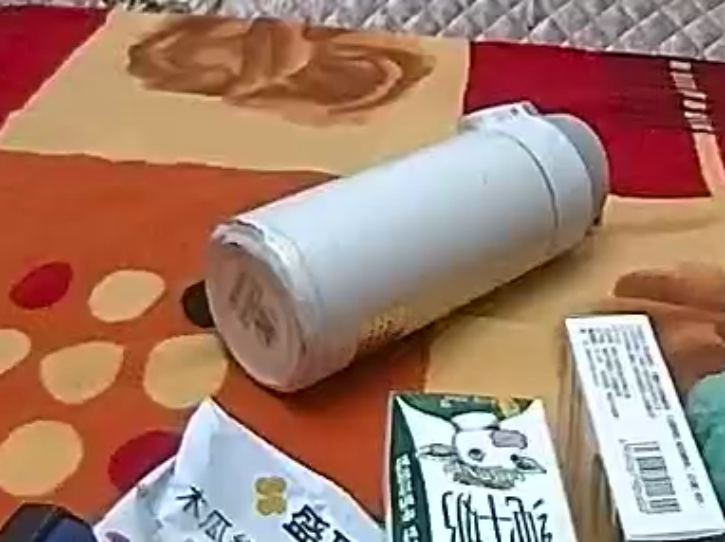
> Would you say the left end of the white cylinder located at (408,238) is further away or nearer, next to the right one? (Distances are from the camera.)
Nearer.
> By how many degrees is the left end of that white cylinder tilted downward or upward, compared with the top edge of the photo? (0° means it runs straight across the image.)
27° down.
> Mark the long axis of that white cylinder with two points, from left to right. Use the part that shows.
(218,335) and (599,143)
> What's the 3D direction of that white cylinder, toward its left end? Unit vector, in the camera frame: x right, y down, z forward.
x=-0.74, y=0.38, z=-0.56
